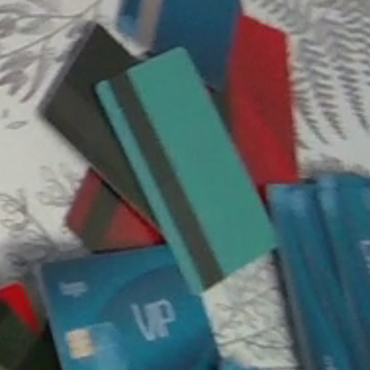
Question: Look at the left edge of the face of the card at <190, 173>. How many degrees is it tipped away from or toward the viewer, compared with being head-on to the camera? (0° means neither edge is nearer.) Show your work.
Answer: Normal (right, down, forward): (0.73, -0.11, -0.67)
Result: Toward by 48 degrees.

